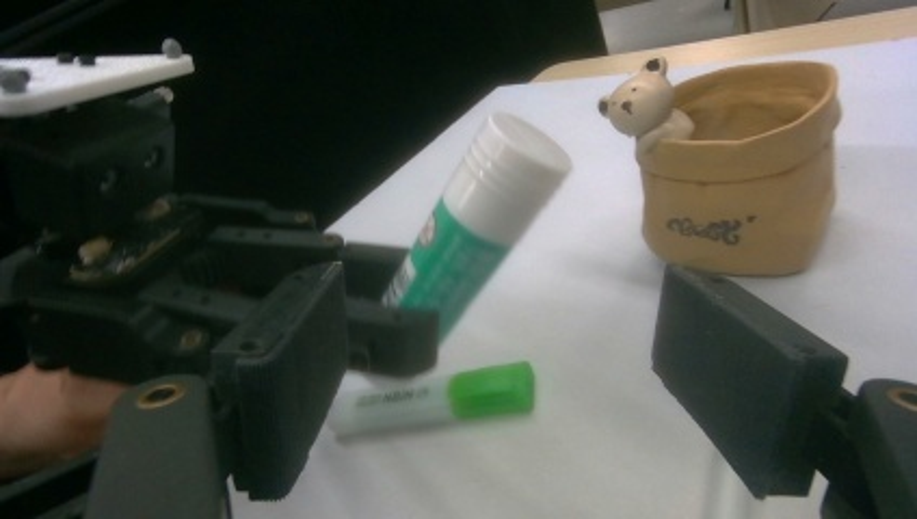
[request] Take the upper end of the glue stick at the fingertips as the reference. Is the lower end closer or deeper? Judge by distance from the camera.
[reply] Deeper.
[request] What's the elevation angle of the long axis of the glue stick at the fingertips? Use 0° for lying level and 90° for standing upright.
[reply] 35°.
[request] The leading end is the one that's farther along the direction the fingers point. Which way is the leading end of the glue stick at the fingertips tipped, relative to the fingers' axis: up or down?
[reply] Down.
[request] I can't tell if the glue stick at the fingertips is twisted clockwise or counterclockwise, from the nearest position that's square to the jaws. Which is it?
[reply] Clockwise.
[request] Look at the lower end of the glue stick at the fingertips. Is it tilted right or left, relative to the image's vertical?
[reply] Left.
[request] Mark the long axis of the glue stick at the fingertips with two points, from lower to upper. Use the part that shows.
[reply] <409, 321> and <540, 131>
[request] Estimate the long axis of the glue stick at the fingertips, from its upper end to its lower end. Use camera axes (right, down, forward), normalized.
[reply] (-0.49, 0.70, 0.52)
